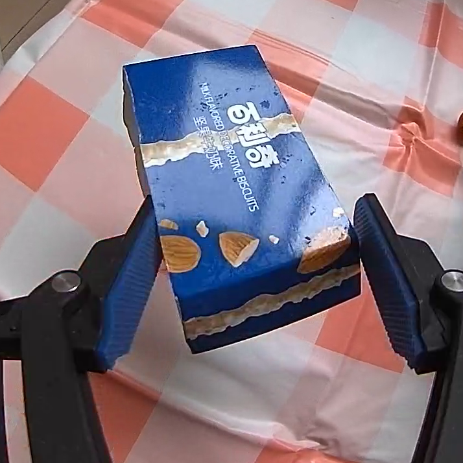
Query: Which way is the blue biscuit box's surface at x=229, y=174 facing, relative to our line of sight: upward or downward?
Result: upward
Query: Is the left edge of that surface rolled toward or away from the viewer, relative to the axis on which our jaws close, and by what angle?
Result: 7° toward the viewer
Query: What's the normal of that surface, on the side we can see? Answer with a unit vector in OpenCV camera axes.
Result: x=0.08, y=-0.38, z=-0.92
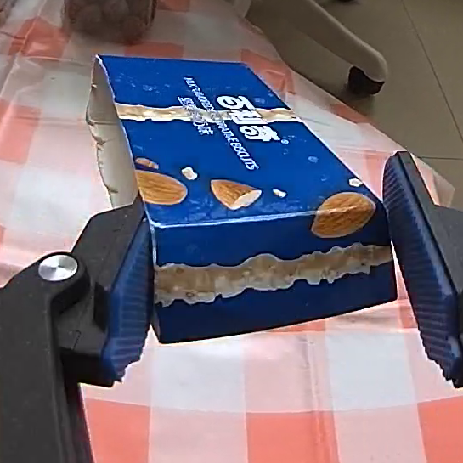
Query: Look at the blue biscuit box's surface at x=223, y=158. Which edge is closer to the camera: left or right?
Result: the left edge
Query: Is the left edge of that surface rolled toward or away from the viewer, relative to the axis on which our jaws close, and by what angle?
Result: 8° toward the viewer
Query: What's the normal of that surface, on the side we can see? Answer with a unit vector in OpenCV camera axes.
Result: x=0.11, y=-0.76, z=-0.64
